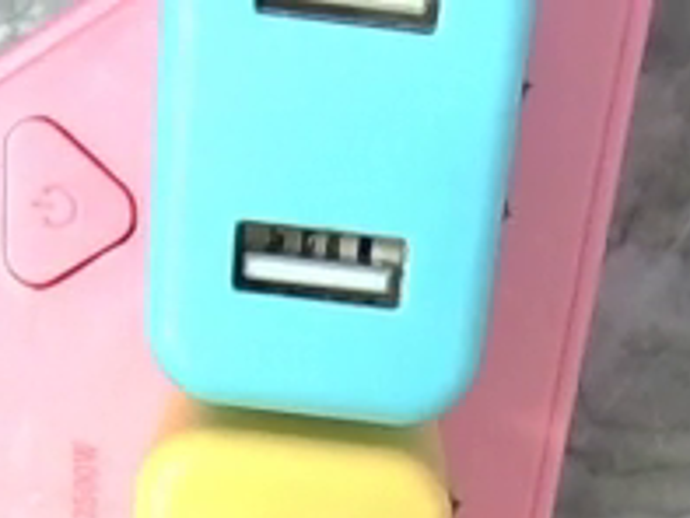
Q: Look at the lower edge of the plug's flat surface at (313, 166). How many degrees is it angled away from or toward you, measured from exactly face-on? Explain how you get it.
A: Normal (right, down, forward): [-0.02, 0.13, -0.99]
Result: Away from me by 4 deg
